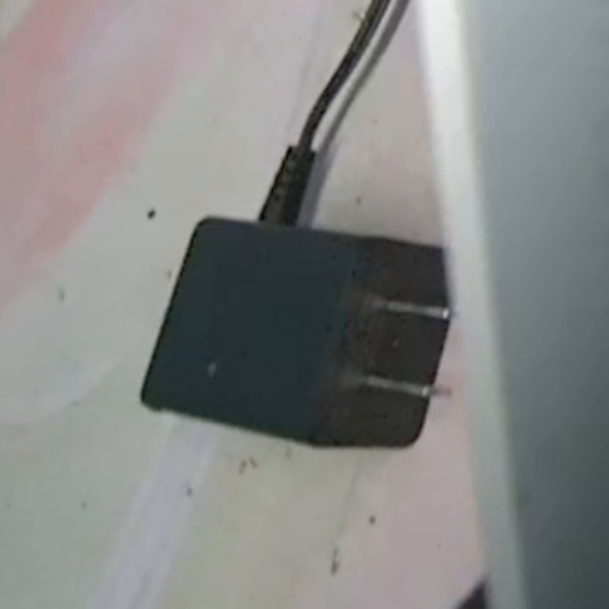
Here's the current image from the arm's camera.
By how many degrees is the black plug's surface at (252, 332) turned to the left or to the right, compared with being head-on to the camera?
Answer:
53 degrees left
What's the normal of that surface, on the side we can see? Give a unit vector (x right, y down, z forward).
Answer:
(-0.77, -0.18, -0.61)
